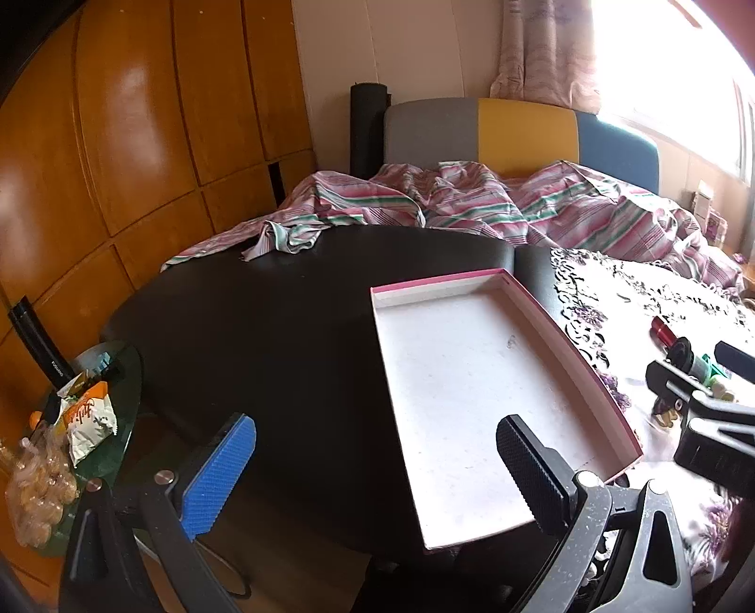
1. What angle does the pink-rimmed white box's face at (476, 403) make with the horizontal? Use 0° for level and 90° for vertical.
1°
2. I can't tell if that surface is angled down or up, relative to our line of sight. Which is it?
up
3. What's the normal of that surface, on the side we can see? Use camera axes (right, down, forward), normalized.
(-0.12, -0.81, -0.57)
